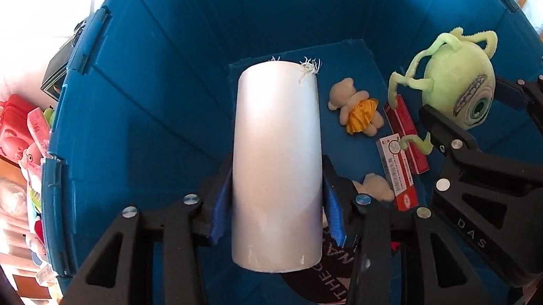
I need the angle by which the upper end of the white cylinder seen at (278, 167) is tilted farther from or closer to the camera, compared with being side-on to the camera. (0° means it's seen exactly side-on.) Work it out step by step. Ends: upper (279, 60); lower (276, 272)
Axis, lower to upper (right, down, forward): (0.02, -0.99, 0.14)
Result: Farther from the camera by 5°
